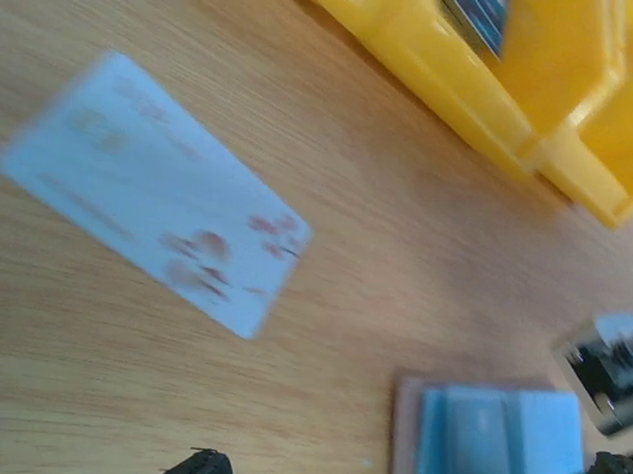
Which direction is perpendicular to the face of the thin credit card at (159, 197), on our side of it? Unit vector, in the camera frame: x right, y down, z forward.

[0.60, -0.23, -0.76]

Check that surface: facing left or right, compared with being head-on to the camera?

right

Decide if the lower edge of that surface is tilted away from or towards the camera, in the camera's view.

towards

